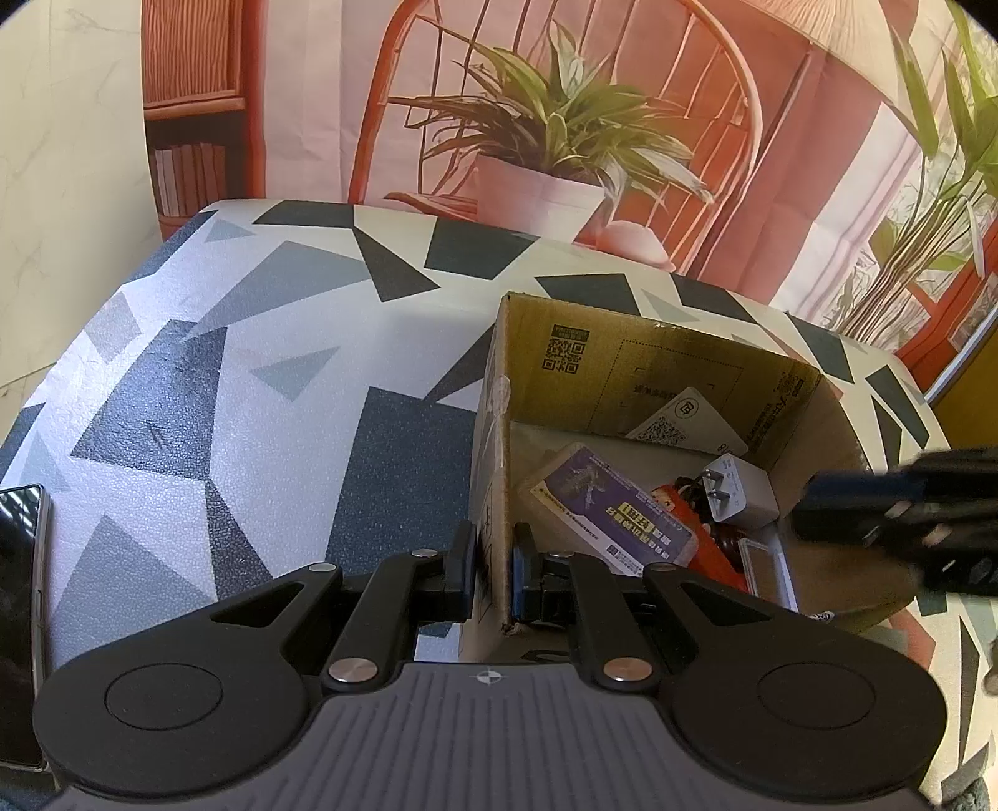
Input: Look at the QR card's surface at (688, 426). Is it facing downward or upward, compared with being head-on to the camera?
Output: down
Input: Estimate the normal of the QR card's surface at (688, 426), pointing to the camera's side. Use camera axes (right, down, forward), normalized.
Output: [-0.01, 0.61, -0.80]
